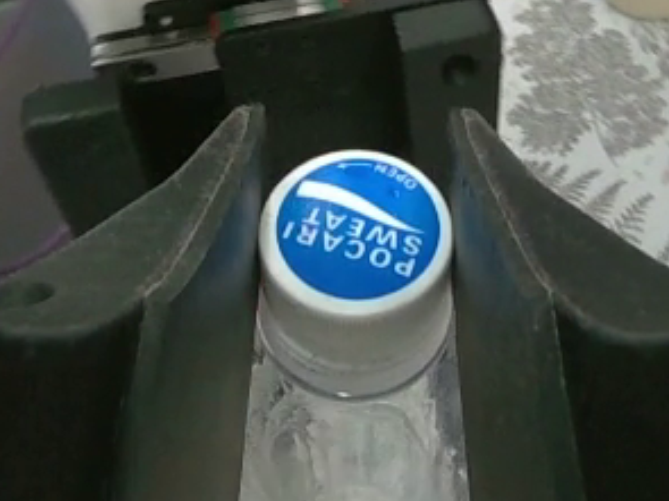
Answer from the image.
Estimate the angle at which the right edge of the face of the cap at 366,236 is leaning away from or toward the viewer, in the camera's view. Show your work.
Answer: Normal (right, down, forward): (0.01, -0.38, -0.92)
Result: Away from the viewer by 3 deg.
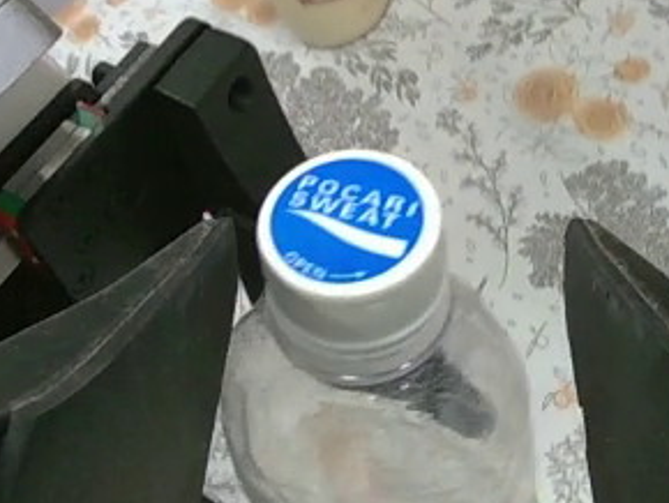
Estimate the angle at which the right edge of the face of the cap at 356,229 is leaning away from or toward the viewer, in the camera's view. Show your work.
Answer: Normal (right, down, forward): (-0.10, -0.59, -0.80)
Result: Toward the viewer by 6 deg.
